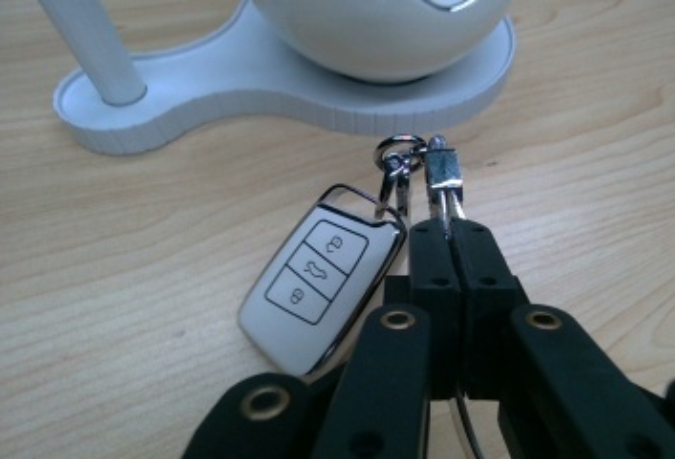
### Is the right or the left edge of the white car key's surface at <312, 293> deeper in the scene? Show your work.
Normal (right, down, forward): x=-0.33, y=-0.23, z=-0.91
Result: the left edge

